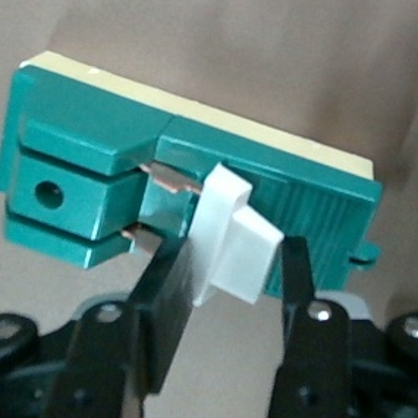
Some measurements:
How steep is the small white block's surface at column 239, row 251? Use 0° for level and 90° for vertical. 3 degrees
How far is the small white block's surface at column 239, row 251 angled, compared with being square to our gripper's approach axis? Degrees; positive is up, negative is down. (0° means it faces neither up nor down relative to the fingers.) -6
